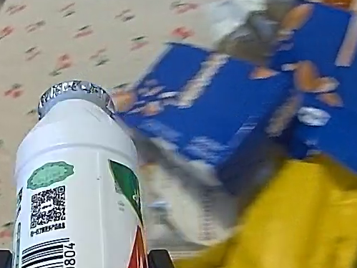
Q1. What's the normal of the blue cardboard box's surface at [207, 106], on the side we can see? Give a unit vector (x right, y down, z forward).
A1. x=-0.49, y=-0.58, z=-0.65

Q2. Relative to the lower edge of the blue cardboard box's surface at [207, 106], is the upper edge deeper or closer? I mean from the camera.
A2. Deeper.

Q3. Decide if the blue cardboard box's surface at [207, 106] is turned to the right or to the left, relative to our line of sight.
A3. Left.

